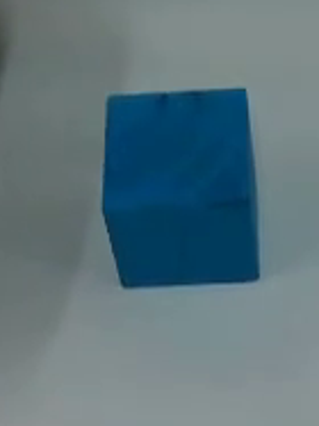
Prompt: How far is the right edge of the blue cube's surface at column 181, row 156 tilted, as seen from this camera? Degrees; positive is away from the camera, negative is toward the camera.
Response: -6

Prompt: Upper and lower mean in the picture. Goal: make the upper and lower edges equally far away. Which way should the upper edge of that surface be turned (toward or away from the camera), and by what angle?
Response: turn it toward the camera by 39°

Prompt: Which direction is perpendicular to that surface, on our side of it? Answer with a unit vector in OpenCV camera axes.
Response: (-0.10, -0.60, -0.79)

